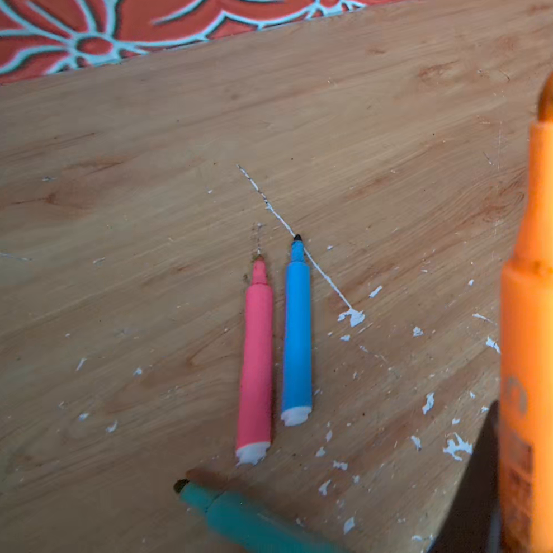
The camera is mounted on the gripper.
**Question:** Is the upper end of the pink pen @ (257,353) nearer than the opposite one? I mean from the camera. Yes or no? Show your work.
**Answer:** Ends: upper (261,255); lower (252,464)
Axis, lower to upper (right, down, forward): [-0.03, -0.84, 0.53]
Result: No.

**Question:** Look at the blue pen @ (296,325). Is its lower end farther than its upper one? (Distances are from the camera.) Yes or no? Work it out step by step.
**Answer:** Ends: lower (296,425); upper (297,235)
Axis, upper to lower (right, down, forward): [0.01, 0.85, -0.53]
Result: No.

